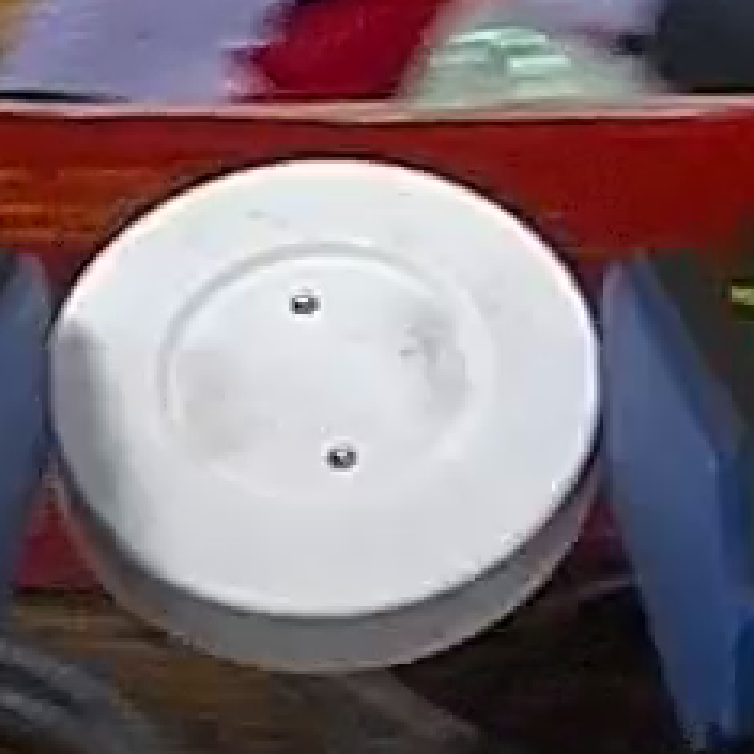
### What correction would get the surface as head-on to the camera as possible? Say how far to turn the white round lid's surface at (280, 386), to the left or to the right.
Turn it 6 degrees to the right.

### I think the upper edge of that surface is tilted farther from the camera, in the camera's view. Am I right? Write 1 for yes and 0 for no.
1

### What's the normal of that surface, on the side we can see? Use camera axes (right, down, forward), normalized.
(-0.07, -0.45, -0.89)

